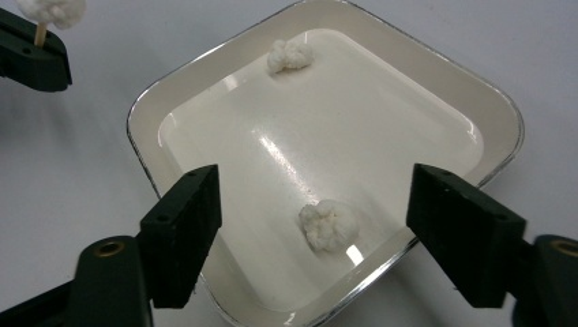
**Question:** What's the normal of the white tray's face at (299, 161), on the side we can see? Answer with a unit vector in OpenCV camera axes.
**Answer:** [-0.15, -0.51, -0.85]

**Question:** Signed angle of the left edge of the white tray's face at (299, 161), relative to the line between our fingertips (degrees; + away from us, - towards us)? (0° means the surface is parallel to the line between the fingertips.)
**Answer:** 9

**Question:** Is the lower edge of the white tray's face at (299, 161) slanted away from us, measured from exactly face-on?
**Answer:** Nope.

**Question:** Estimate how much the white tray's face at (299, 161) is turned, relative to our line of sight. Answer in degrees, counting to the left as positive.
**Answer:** 8

